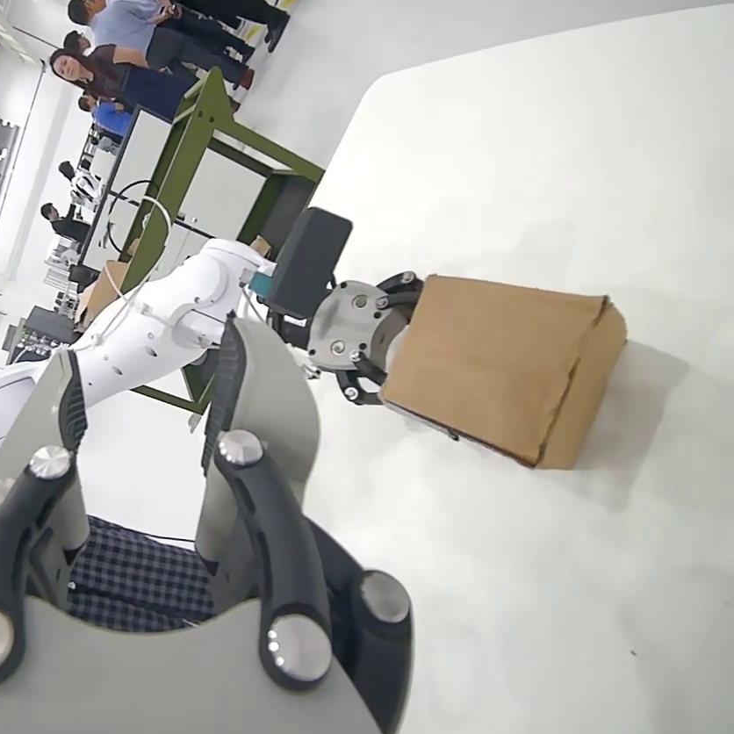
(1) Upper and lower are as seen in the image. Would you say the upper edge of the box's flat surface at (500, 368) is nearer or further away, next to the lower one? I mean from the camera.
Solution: further away
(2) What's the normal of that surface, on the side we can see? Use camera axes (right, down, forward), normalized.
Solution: x=-0.35, y=-0.19, z=-0.92
